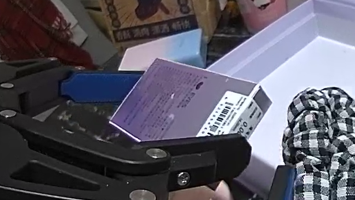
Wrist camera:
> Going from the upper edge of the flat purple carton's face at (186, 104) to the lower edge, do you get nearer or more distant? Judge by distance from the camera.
nearer
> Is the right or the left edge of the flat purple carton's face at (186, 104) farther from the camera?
left
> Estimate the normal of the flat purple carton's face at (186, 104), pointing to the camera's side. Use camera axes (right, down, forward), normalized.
x=-0.58, y=-0.58, z=-0.58
